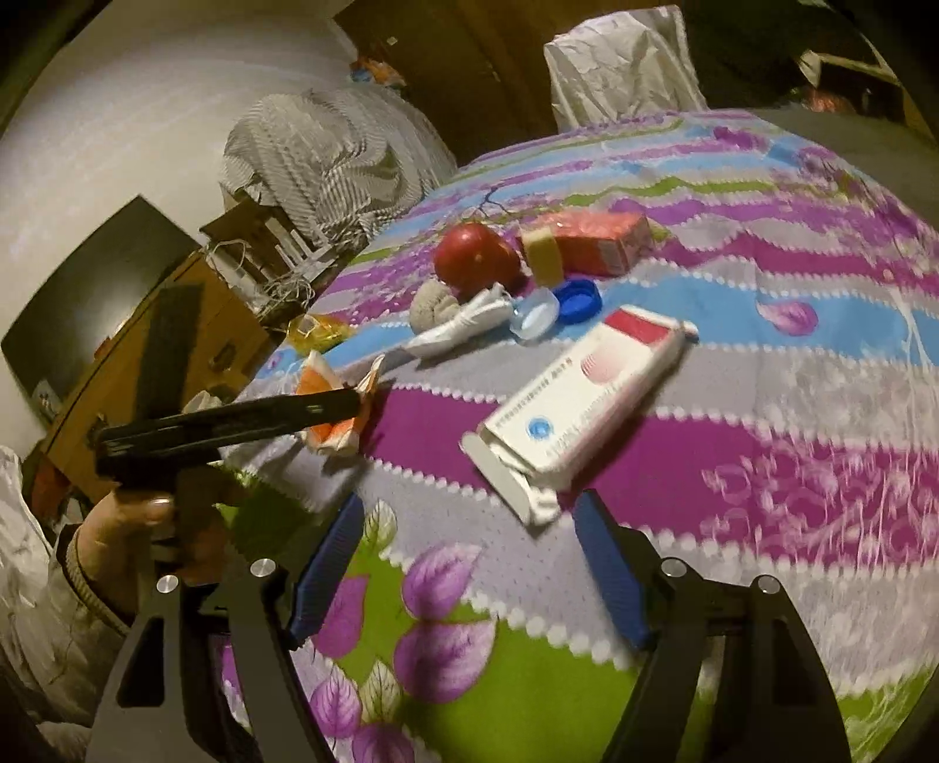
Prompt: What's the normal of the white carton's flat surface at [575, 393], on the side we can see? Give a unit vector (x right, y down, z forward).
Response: x=-0.39, y=-0.71, z=-0.59

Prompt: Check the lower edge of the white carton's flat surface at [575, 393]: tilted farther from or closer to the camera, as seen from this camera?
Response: closer

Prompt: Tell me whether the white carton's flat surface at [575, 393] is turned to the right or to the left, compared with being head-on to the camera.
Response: left

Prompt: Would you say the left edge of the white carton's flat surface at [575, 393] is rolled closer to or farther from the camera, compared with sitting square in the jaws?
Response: farther

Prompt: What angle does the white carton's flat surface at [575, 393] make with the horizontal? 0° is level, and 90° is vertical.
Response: 2 deg

